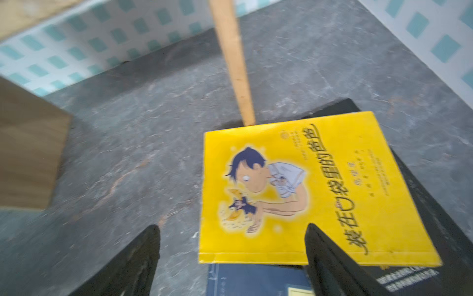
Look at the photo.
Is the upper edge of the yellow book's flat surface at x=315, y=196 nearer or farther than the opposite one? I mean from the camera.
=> Farther
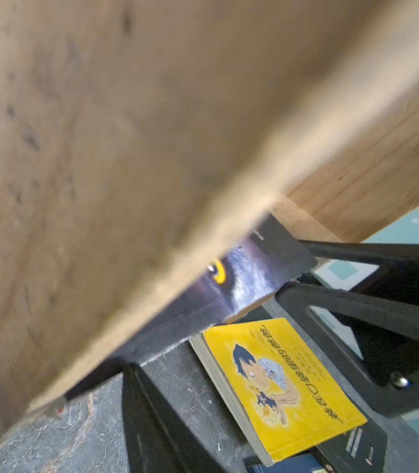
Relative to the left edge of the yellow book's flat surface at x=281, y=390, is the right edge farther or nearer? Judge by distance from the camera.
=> Farther
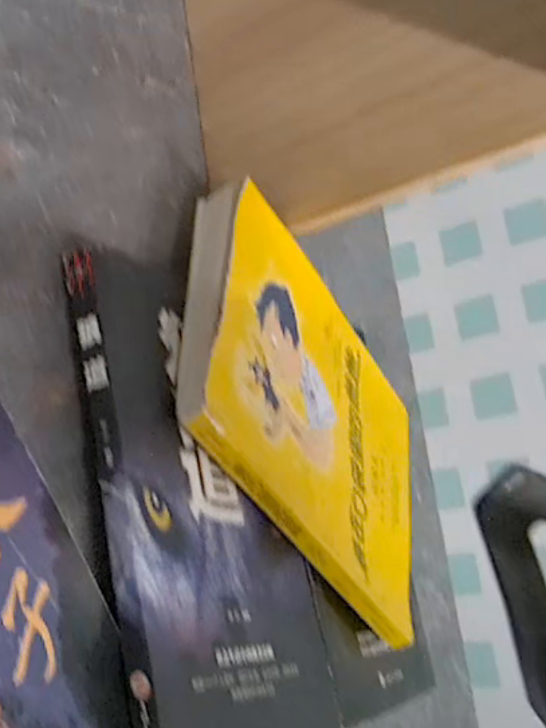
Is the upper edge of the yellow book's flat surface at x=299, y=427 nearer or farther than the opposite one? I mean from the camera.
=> Farther
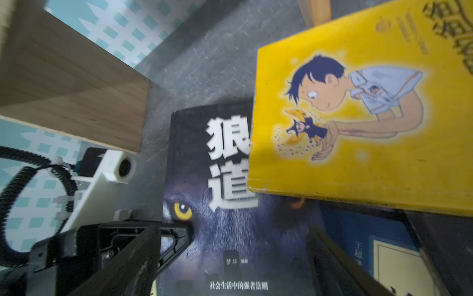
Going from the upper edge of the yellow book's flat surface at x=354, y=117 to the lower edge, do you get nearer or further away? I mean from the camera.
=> Nearer
